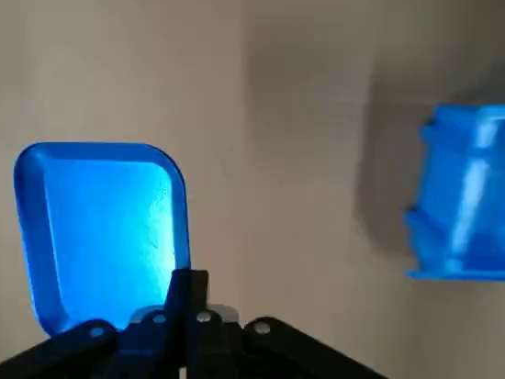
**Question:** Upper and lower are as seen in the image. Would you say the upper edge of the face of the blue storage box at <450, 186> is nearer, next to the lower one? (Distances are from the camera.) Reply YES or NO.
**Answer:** NO

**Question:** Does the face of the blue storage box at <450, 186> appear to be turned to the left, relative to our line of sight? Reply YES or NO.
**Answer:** YES

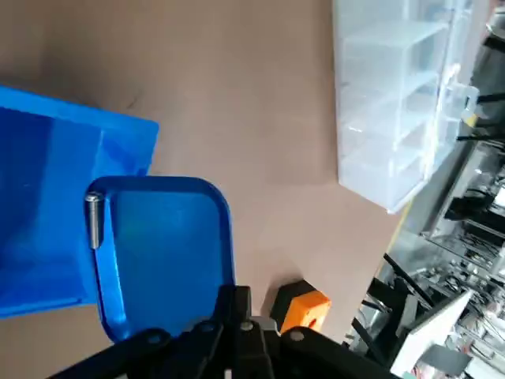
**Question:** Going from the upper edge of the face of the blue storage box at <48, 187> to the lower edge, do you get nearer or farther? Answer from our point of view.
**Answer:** farther

